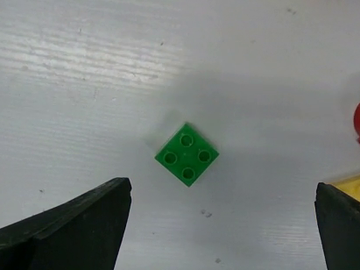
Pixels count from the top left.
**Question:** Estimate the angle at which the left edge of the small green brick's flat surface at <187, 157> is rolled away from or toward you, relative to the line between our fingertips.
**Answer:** 11° toward.

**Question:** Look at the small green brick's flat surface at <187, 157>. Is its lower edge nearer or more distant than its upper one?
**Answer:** More distant.

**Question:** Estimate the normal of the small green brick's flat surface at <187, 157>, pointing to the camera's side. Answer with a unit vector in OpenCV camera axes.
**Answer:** [0.03, 0.11, -0.99]

